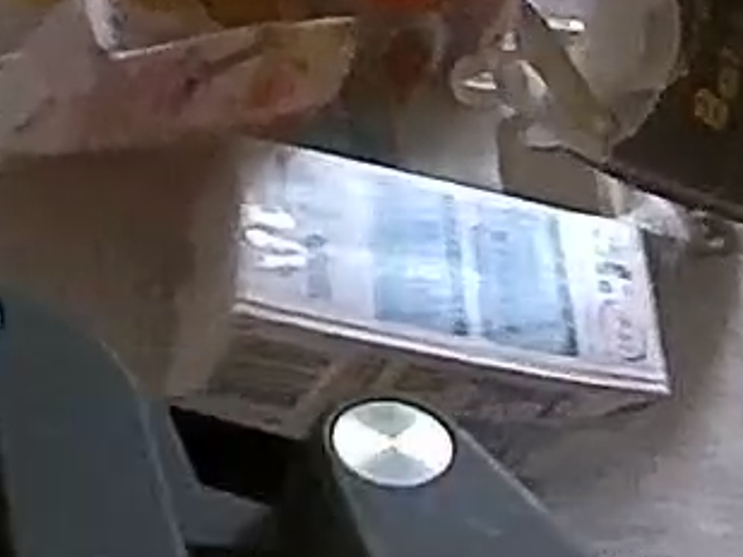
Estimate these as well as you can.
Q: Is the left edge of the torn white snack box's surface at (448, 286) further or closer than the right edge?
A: Closer
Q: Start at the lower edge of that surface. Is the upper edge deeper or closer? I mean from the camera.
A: Deeper
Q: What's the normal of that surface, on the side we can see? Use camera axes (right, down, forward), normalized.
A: [0.44, -0.58, -0.69]
